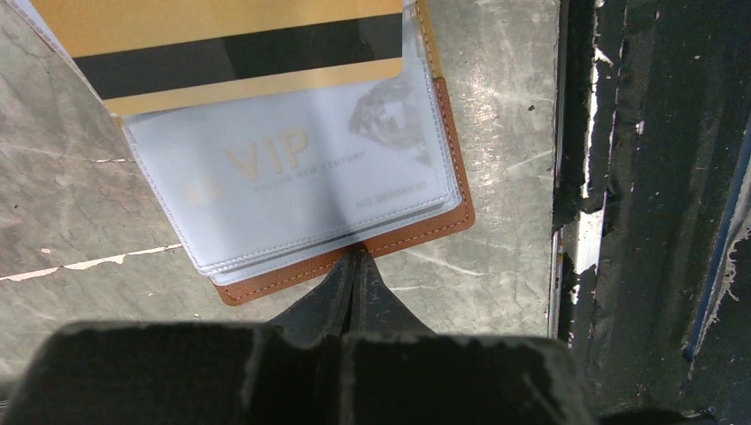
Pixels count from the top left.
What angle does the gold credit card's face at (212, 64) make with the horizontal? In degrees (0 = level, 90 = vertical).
14°.
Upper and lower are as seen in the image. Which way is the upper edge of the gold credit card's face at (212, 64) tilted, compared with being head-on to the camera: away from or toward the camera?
Toward.
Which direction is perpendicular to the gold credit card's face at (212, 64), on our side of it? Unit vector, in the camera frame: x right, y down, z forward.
(0.16, 0.62, -0.77)
